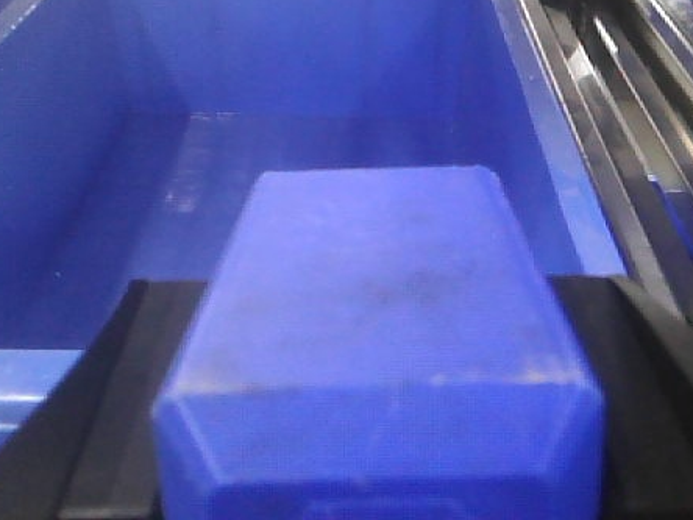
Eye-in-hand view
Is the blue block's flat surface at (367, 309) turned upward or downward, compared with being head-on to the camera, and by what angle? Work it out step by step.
Normal (right, down, forward): (-0.04, -0.87, -0.49)
Result: upward by 57 deg
